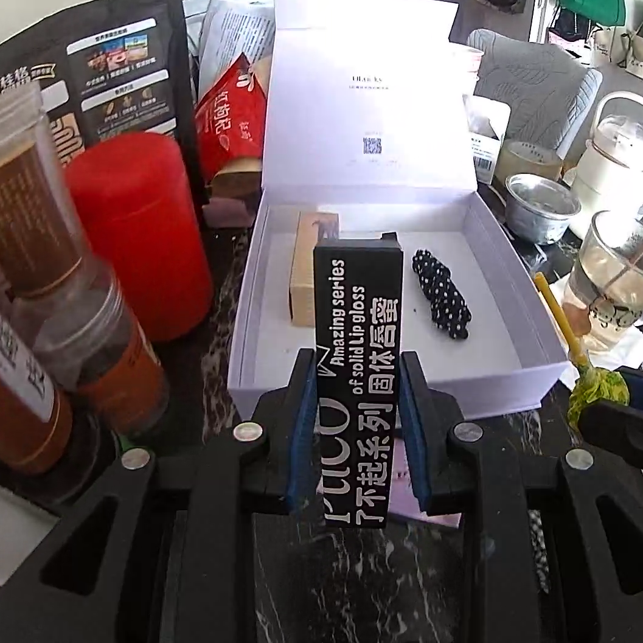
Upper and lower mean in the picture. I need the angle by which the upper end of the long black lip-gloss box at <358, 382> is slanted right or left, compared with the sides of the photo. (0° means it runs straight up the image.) 0 deg
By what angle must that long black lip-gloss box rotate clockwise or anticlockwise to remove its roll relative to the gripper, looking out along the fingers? turn it clockwise by 1 deg
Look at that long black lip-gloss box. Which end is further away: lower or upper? the lower end
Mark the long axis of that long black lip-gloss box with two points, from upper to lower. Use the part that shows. <357, 234> and <359, 527>
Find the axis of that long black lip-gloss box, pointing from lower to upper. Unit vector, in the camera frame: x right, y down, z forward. x=-0.03, y=-0.96, z=-0.28
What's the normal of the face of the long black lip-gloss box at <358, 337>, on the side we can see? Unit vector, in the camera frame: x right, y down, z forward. x=-0.11, y=0.31, z=-0.94
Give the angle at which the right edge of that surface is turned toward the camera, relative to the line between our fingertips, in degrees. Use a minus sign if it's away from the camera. 2
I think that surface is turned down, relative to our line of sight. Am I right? yes
